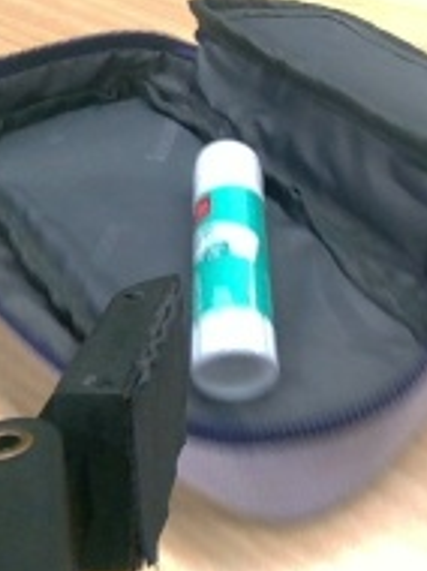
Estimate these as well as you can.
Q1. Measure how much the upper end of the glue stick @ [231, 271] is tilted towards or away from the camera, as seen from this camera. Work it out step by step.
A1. Ends: upper [227, 139]; lower [236, 401]
Axis, lower to upper (right, down, forward): [-0.01, -0.76, 0.65]
Result: 44 degrees away from the camera

